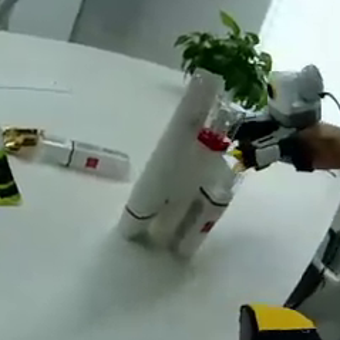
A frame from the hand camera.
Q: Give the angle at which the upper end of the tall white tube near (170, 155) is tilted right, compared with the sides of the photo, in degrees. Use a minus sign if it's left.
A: 28
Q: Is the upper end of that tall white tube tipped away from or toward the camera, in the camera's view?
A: toward the camera
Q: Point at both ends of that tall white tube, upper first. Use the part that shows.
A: (211, 72) and (124, 236)
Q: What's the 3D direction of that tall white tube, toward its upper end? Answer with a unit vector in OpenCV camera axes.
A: [0.45, -0.80, -0.40]
